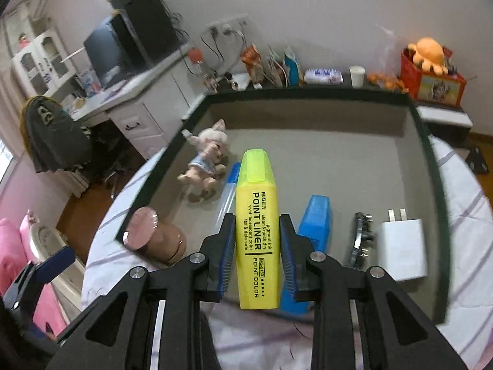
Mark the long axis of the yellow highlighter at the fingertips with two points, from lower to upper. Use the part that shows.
258,310 and 256,149

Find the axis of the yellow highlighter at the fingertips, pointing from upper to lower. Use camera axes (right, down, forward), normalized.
[-0.01, 0.91, -0.42]

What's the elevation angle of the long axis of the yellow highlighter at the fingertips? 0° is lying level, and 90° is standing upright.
9°

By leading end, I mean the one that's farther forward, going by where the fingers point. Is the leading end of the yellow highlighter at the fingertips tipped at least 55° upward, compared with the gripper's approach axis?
no

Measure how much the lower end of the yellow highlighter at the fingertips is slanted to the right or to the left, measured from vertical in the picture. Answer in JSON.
{"direction": "right", "degrees": 1}

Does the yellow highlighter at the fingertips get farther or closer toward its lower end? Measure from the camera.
closer

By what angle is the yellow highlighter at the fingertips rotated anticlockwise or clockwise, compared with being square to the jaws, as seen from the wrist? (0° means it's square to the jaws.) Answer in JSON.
{"direction": "anticlockwise", "degrees": 1}

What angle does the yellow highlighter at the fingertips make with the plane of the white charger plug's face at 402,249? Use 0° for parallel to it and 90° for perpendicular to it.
10°

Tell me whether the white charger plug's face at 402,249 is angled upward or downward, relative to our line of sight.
up

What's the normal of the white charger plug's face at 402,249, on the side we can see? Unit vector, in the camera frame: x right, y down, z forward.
[-0.31, -0.55, -0.77]

